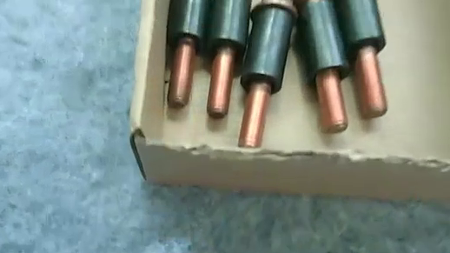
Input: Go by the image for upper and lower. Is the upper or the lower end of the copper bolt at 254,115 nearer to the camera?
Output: Lower
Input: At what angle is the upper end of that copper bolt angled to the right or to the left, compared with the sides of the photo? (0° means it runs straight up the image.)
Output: 13° right
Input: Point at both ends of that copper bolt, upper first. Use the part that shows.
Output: 262,82 and 247,148
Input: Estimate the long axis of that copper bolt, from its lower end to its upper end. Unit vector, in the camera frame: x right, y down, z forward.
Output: x=0.21, y=-0.92, z=0.34
